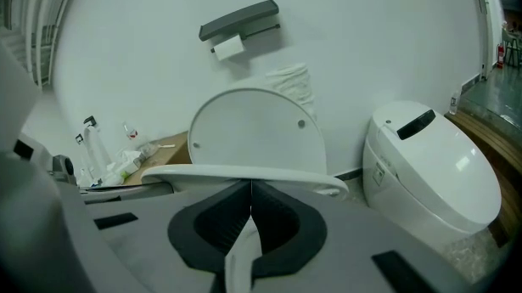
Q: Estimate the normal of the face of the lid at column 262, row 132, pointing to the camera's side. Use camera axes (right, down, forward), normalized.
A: (-0.12, 0.51, -0.85)
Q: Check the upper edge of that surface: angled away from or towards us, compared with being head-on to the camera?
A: towards
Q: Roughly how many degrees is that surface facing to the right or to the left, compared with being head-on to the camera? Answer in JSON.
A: {"direction": "left", "degrees": 7}
